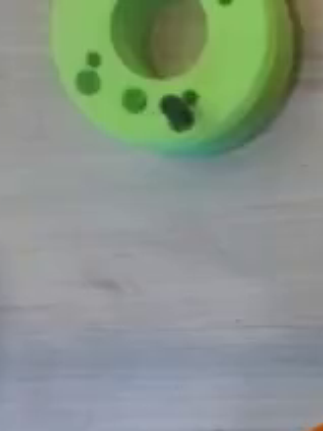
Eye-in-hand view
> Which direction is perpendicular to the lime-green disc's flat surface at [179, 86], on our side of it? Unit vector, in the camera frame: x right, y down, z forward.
(-0.56, -0.08, -0.83)
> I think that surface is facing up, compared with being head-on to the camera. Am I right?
Yes
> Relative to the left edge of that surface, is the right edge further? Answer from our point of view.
No
